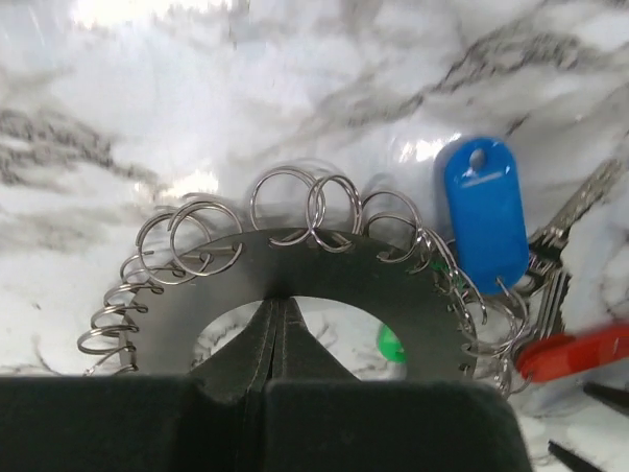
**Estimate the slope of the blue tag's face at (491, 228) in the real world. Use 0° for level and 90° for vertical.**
11 deg

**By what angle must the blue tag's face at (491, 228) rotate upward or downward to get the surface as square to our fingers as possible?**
Turn it down by 28 deg

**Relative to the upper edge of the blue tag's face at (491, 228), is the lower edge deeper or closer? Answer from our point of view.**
Deeper

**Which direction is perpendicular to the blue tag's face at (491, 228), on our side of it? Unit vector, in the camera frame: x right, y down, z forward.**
[-0.04, 0.33, -0.94]

